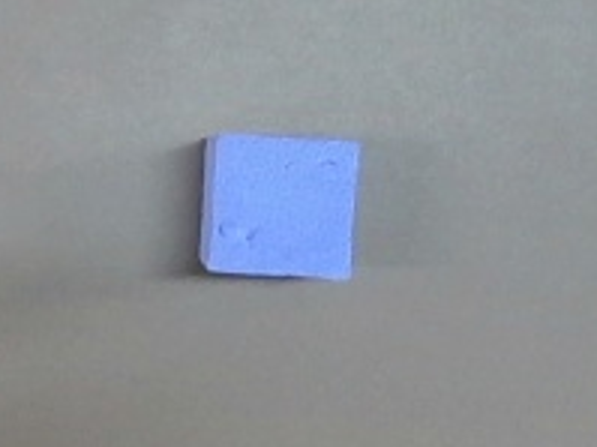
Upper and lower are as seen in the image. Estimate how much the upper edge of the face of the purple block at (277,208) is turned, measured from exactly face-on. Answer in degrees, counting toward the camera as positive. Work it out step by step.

Normal (right, down, forward): (0.14, 0.05, -0.99)
Result: 2

